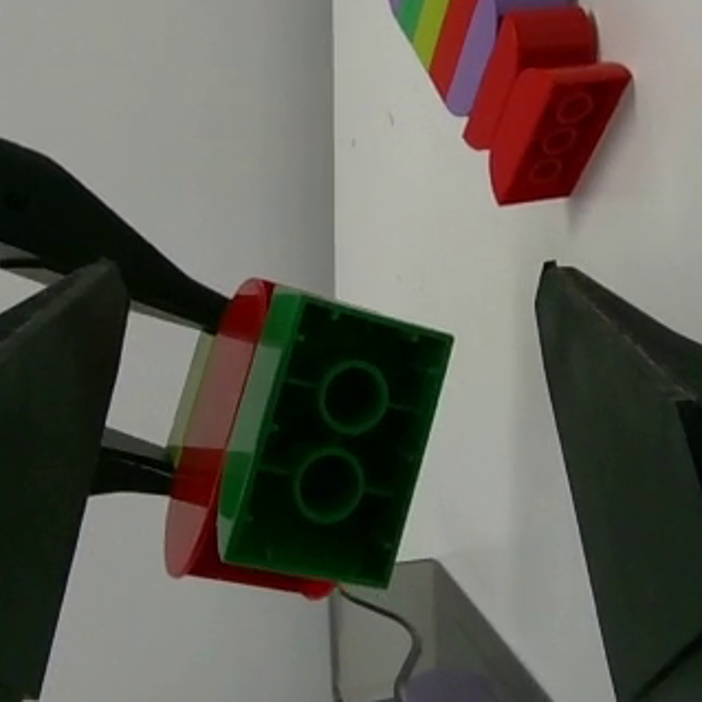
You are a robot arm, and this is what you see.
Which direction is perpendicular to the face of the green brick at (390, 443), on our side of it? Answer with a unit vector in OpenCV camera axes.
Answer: x=0.27, y=0.16, z=-0.95
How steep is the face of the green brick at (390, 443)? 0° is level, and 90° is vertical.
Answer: 89°
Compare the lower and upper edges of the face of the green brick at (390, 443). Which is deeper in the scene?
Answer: The lower edge
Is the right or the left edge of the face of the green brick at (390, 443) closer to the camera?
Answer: The left edge
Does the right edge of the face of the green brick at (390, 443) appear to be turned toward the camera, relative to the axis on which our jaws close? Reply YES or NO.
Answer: NO
